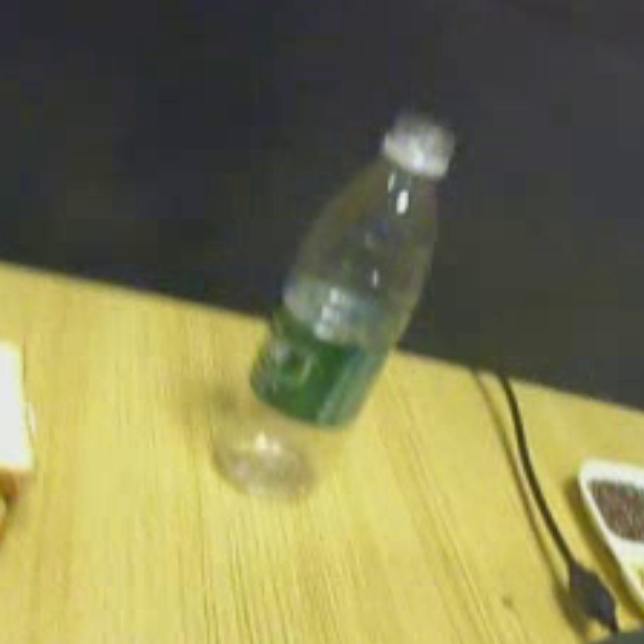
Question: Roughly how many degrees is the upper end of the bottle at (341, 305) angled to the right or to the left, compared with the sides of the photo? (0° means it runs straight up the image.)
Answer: 27 deg to the right

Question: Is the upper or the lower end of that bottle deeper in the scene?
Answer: the lower end

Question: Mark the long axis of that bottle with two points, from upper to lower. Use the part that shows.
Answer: (433, 120) and (249, 490)

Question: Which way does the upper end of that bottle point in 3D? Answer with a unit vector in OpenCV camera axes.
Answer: [0.38, -0.88, -0.29]

